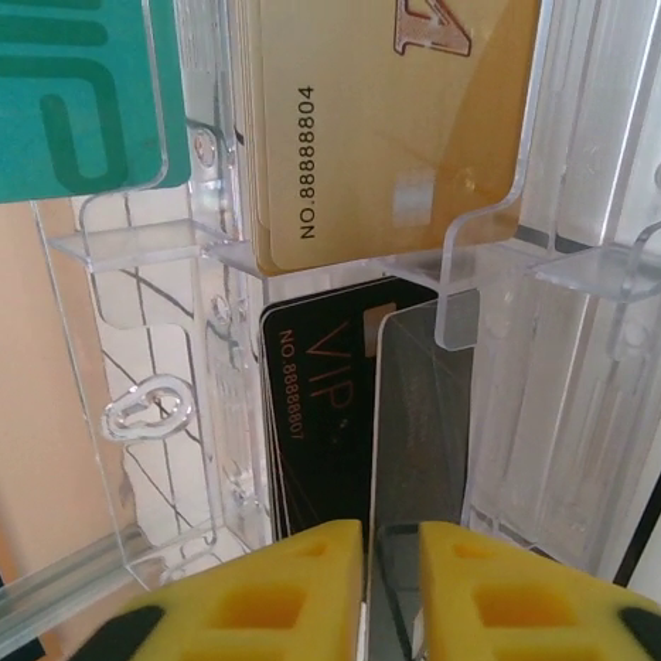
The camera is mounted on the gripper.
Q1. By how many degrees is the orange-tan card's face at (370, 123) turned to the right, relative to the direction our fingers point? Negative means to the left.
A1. 27

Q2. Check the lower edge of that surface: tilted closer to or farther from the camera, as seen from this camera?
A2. Farther.

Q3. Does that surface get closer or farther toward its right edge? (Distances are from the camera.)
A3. Farther.

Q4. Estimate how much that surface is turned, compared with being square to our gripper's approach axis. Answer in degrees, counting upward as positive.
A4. -5

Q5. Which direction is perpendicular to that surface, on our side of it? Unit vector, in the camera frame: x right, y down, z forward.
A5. (0.38, 0.45, -0.81)

